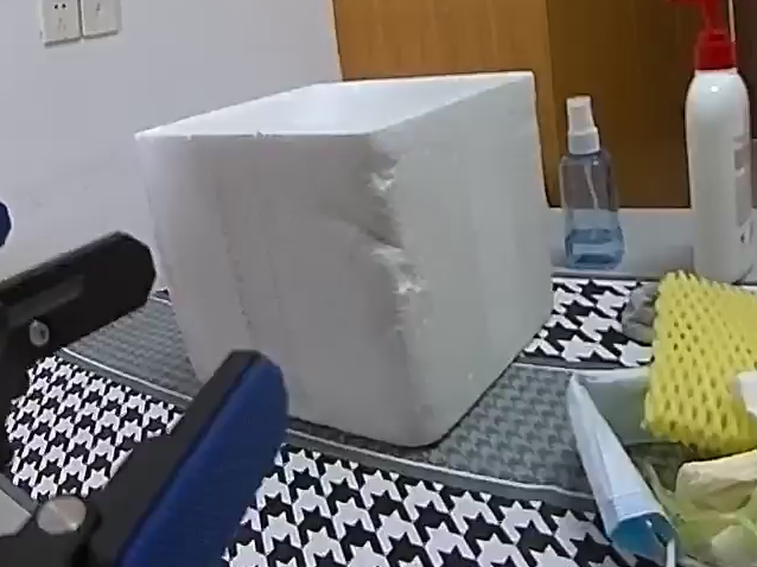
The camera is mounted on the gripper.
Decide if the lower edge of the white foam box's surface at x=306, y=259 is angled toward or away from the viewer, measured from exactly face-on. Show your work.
Normal (right, down, forward): x=-0.54, y=0.39, z=-0.74
Result: away
